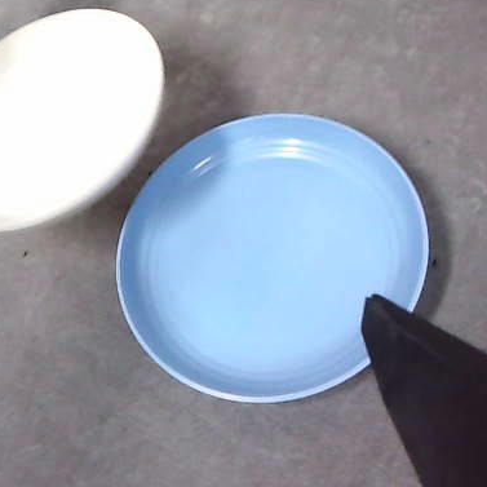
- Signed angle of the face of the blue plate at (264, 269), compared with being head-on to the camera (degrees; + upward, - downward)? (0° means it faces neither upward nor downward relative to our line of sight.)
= 21
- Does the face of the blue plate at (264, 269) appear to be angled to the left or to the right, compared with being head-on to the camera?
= to the left
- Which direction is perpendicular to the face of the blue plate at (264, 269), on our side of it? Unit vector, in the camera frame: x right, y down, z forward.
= x=-0.21, y=-0.40, z=-0.89
